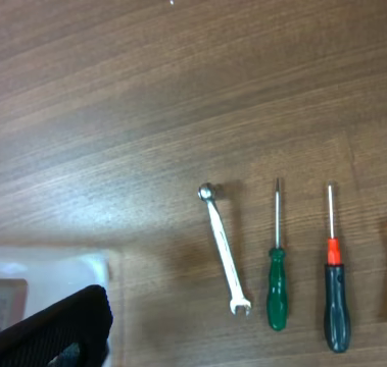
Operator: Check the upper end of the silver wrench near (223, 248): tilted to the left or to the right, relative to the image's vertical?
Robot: To the left.
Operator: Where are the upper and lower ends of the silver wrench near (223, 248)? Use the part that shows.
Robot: (204, 183) and (243, 316)
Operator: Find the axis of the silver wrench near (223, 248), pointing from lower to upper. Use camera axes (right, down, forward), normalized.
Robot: [-0.27, -0.96, -0.06]
